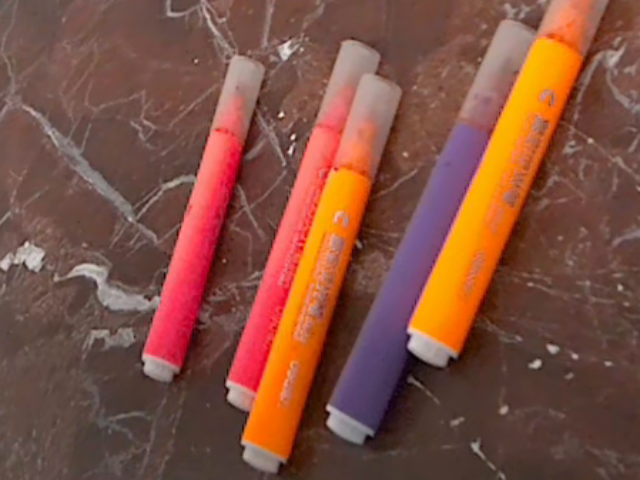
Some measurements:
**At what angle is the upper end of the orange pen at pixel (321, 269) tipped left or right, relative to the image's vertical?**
Right by 18°

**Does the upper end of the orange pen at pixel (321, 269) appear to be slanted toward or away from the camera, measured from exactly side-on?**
Away from the camera

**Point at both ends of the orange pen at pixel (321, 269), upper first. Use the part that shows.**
(382, 77) and (258, 468)

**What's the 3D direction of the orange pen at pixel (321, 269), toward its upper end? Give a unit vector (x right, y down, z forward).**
[0.32, -0.91, 0.26]

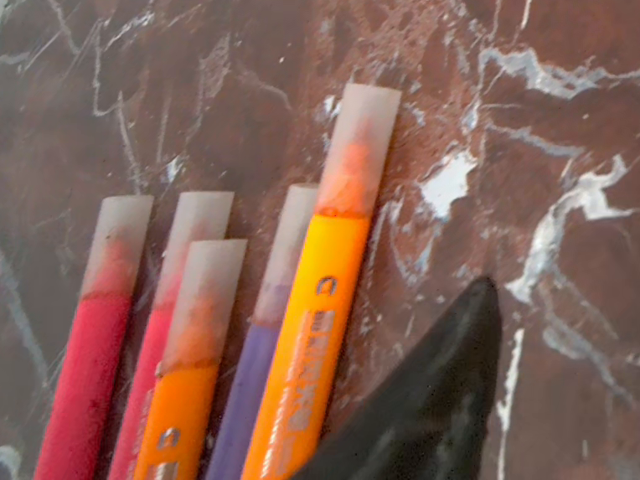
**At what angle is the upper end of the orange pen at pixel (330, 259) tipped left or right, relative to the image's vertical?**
Right by 15°

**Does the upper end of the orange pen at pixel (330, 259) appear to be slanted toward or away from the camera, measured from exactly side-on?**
Toward the camera

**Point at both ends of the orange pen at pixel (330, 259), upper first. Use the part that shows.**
(376, 86) and (273, 479)

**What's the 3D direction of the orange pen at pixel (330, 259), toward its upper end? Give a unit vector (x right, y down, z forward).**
[0.16, -0.97, -0.19]

